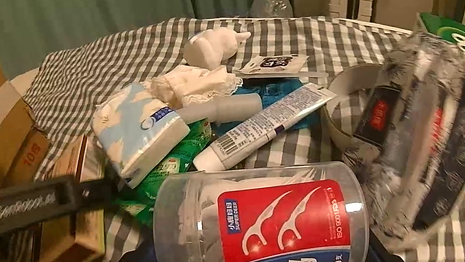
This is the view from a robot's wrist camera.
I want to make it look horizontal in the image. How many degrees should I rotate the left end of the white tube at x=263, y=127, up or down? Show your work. Ends: left x=198, y=172; right x=328, y=84
Result: Turn it 34 degrees up
